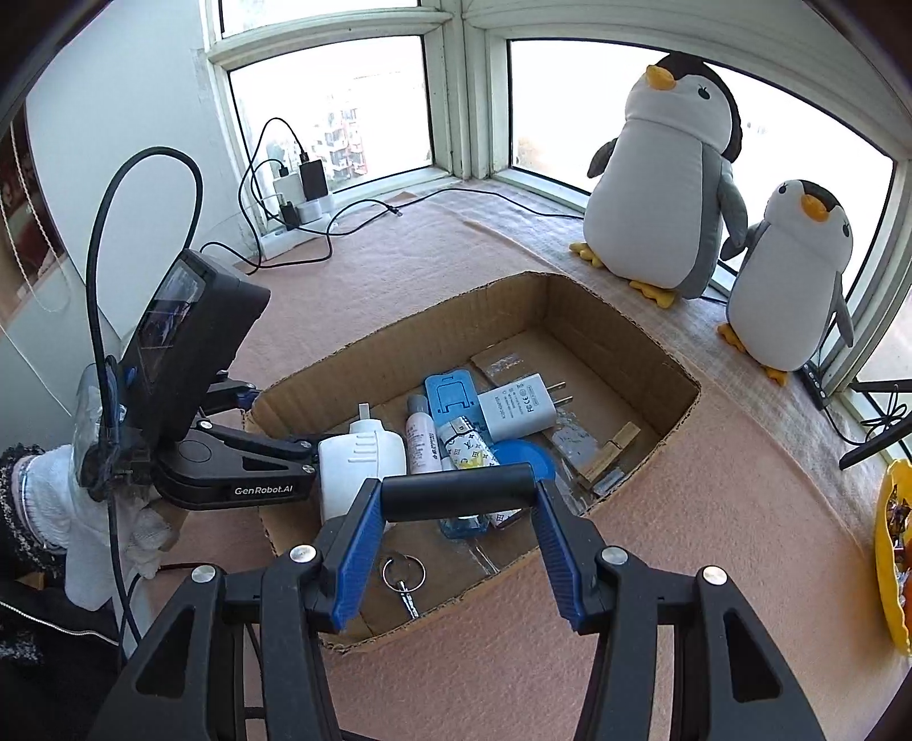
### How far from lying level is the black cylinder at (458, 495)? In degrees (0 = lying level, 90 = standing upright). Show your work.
Ends: left (381, 503); right (535, 484)
Axis, right to left (right, down, forward): (-0.99, 0.11, -0.05)
Up: (-0.05, -0.67, -0.74)
Result: 1 degree

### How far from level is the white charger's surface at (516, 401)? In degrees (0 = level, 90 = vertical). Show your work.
Normal (right, down, forward): (-0.25, -0.58, -0.78)
Up: (-0.05, -0.67, -0.74)
Result: 13 degrees

